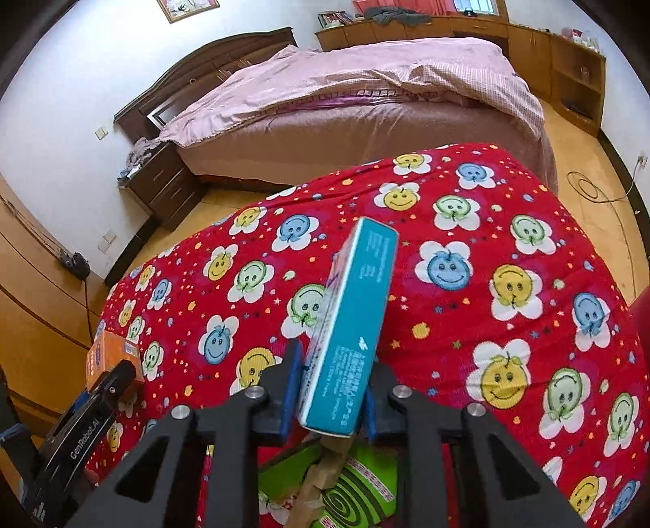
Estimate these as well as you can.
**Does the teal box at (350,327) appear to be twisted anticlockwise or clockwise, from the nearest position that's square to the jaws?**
clockwise

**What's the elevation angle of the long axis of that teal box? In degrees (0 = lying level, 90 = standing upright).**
6 degrees

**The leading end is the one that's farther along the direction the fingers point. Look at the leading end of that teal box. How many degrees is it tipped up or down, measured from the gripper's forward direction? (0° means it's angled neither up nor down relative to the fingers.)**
up by 53 degrees

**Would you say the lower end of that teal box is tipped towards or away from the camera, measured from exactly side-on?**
towards the camera

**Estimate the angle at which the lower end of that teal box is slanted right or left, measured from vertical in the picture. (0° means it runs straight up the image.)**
left by 14 degrees

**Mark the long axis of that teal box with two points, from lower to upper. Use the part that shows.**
(322,433) and (375,219)

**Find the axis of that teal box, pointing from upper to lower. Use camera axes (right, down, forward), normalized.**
(-0.26, 0.86, -0.43)

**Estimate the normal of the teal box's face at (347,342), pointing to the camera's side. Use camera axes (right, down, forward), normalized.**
(0.19, -0.39, -0.90)

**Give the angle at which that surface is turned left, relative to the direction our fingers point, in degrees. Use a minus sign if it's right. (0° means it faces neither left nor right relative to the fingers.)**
-13

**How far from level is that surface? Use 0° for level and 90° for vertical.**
33 degrees

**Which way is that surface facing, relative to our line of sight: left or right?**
right

